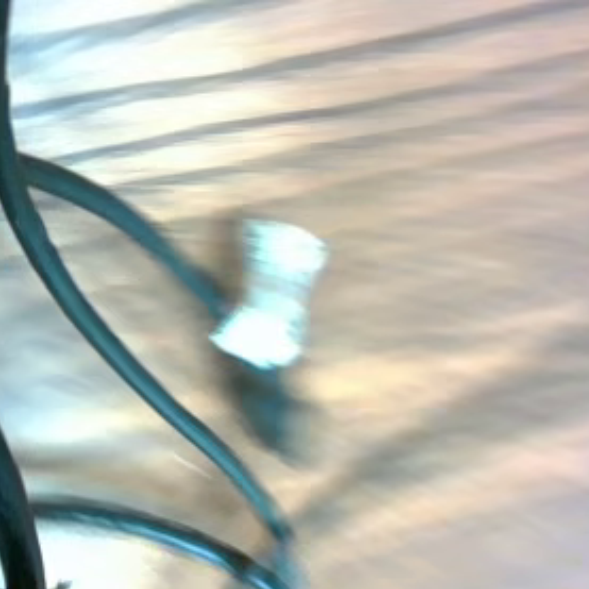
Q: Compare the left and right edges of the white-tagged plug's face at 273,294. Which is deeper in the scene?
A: The right edge.
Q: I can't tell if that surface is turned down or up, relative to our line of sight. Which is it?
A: Down.
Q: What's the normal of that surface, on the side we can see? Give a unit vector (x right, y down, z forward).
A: [0.59, 0.32, -0.74]
